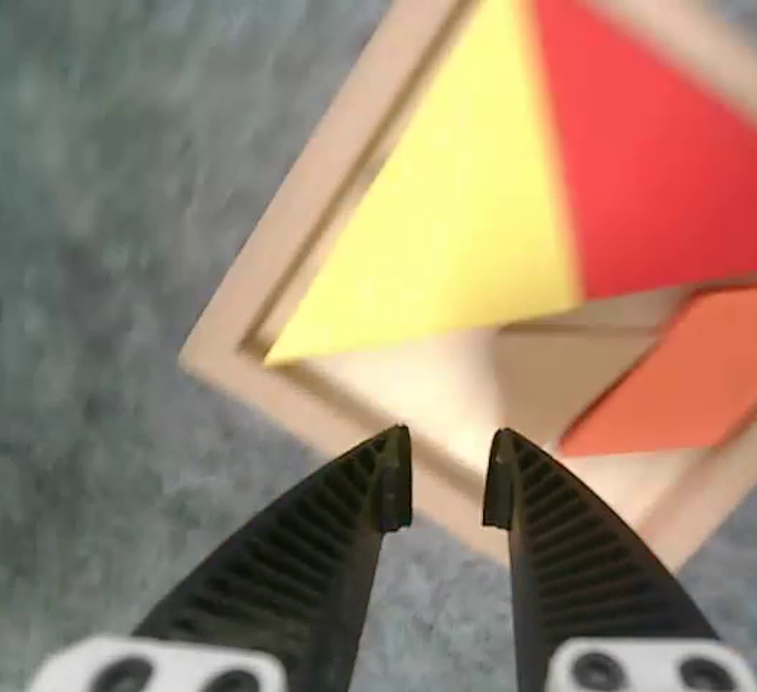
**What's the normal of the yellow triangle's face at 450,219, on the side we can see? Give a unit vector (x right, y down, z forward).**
x=-0.18, y=0.21, z=-0.96

